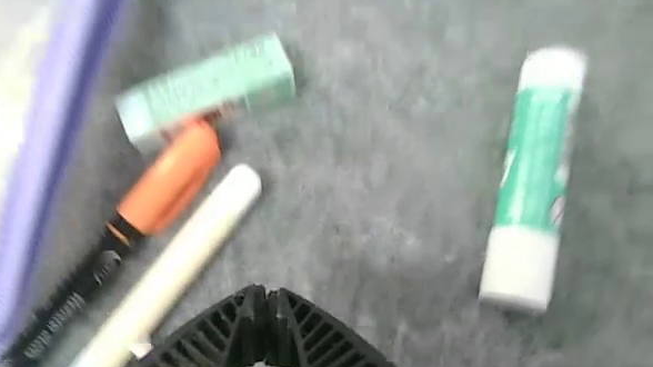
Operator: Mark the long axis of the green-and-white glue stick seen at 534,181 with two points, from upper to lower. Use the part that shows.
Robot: 555,46 and 515,309
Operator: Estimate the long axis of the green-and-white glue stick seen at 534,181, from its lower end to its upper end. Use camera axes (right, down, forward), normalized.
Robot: (0.22, -0.94, 0.26)
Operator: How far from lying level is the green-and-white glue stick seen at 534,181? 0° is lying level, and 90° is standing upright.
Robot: 2 degrees
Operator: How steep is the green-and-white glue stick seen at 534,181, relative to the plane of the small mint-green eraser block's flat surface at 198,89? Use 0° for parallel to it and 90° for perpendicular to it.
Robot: 1 degree
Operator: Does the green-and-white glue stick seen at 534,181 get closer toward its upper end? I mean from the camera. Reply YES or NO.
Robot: NO
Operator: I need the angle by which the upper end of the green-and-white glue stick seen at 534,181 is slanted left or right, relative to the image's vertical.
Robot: Right by 8 degrees
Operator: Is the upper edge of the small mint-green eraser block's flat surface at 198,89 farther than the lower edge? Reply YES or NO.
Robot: YES
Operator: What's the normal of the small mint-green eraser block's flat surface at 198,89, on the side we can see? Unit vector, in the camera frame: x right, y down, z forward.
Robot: (0.00, -0.28, -0.96)
